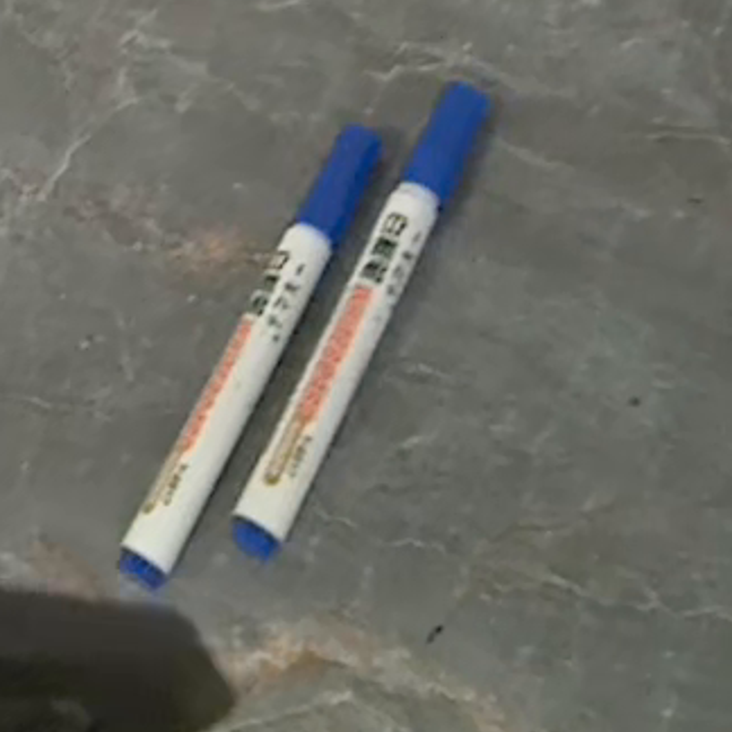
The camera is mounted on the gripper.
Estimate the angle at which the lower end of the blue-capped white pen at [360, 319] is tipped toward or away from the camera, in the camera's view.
Toward by 21°.

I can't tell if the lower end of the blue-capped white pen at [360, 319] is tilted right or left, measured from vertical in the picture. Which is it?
Left.

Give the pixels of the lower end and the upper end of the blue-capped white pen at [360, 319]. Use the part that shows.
[246, 552] and [473, 86]

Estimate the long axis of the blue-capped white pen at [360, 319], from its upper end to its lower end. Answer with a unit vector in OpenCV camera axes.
(-0.43, 0.84, -0.32)

